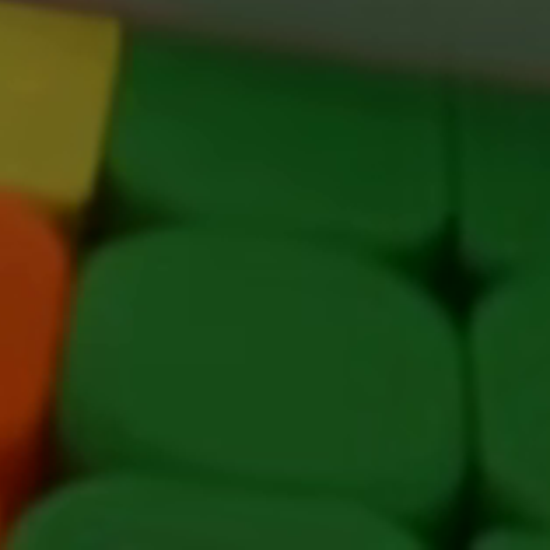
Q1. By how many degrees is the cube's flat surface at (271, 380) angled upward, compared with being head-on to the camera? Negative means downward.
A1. 48

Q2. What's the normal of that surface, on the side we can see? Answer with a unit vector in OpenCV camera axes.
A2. [0.14, -0.77, -0.62]

